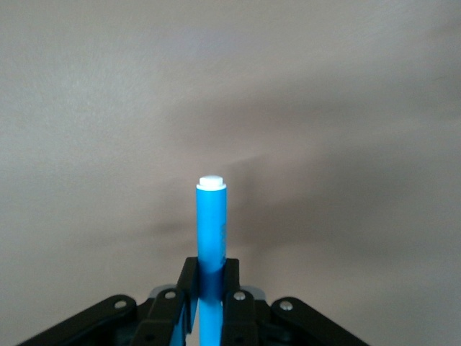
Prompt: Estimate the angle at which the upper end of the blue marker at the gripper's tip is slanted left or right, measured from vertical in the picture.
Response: 0°

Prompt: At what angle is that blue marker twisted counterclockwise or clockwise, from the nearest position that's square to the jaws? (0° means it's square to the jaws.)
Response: 2° clockwise

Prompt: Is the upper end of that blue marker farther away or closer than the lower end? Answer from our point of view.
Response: closer

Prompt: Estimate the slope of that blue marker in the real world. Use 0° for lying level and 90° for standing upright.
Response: 9°

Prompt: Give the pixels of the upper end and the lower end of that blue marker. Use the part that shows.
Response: column 211, row 175 and column 210, row 345

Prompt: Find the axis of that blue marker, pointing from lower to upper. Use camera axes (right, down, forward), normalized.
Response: x=0.01, y=-0.99, z=-0.10

